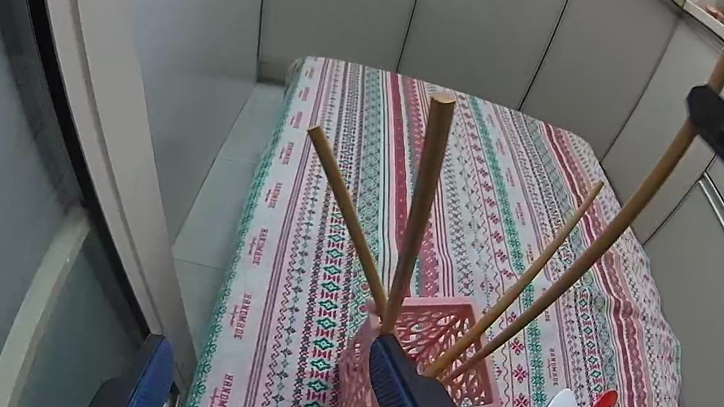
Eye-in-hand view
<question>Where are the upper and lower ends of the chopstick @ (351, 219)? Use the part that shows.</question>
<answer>(313, 126) and (385, 313)</answer>
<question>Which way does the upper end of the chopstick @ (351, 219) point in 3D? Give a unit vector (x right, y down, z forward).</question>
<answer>x=-0.32, y=-0.87, z=-0.36</answer>
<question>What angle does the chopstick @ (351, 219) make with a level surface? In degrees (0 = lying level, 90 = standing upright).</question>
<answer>49°</answer>
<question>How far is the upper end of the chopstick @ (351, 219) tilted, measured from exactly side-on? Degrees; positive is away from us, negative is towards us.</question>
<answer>-25</answer>
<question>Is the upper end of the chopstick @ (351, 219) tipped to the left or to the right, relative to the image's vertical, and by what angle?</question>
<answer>21° left</answer>
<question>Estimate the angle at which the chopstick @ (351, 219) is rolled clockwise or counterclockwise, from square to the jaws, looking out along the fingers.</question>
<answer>25° CCW</answer>
